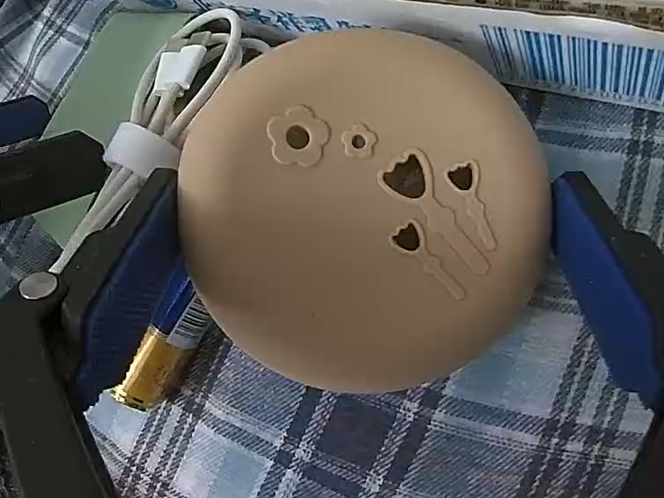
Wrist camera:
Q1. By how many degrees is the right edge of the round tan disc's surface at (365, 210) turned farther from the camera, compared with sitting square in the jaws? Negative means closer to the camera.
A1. 2

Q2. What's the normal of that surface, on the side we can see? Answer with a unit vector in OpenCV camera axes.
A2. x=-0.01, y=-0.02, z=-1.00

